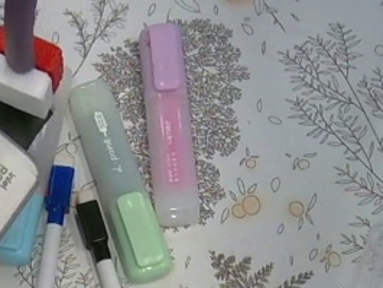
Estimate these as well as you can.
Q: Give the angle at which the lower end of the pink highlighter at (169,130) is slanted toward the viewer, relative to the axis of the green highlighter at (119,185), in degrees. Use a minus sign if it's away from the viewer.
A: -3
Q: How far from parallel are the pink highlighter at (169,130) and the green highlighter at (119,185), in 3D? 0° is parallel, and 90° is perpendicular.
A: 16 deg
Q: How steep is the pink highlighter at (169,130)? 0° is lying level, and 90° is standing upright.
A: 2 deg
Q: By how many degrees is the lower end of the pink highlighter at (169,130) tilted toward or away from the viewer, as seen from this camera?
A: 28 deg toward
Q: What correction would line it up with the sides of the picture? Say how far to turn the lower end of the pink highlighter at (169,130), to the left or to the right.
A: Turn it 4 deg left
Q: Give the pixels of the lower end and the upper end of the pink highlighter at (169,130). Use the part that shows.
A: (176,226) and (161,24)
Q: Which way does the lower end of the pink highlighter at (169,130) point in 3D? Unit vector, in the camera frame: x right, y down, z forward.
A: [0.11, 0.89, -0.44]
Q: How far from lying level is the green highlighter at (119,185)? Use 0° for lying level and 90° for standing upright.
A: 4 deg
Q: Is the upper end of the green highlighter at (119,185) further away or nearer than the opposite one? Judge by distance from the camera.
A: Further away
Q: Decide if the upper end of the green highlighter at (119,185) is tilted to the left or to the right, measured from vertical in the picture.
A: Left
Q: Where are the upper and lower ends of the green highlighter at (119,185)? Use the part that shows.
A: (82,84) and (154,280)
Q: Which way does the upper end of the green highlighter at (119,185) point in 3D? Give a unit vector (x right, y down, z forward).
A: [-0.36, -0.80, 0.47]
